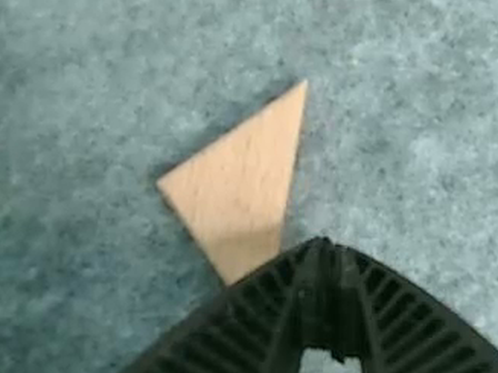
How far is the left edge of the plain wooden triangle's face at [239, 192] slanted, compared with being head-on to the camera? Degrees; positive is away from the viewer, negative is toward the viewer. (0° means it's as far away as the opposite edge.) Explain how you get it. Normal (right, down, forward): (-0.10, -0.06, -0.99)
Result: 7
